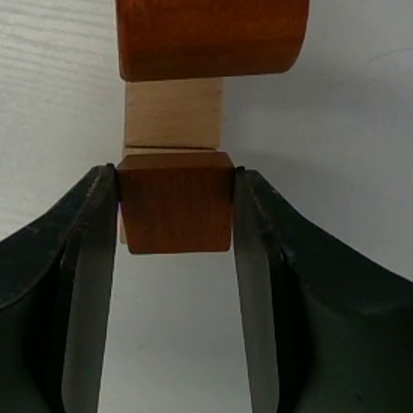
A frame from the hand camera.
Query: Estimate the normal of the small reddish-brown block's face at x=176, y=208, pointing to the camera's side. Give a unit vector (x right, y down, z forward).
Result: (0.07, 0.57, -0.82)
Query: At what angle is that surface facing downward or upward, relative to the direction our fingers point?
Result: 24° upward
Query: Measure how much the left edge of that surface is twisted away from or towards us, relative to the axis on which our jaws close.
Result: 2° towards us
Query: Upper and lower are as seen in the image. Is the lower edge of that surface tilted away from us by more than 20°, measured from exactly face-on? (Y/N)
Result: Y
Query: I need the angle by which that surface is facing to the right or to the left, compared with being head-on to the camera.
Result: 2° to the right
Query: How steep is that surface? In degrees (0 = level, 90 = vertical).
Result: 22°
